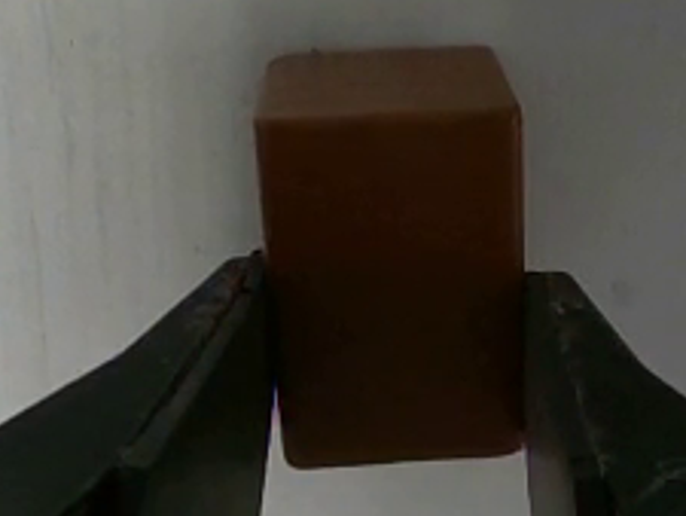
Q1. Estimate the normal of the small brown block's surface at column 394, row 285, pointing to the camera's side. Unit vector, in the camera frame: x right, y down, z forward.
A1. x=-0.06, y=0.41, z=-0.91

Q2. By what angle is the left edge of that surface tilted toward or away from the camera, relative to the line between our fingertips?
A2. 2 degrees toward

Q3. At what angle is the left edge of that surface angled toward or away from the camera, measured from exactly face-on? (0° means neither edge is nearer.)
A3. 1 degree away

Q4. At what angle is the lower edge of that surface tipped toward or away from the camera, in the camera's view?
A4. 26 degrees away

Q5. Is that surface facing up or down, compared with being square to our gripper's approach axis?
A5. up

